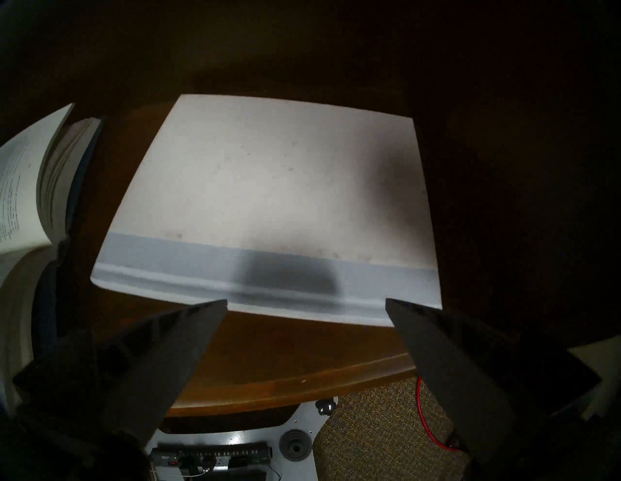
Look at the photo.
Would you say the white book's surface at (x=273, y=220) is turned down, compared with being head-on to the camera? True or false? false
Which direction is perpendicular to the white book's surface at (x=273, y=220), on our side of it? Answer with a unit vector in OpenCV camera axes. [0.08, -0.40, -0.91]
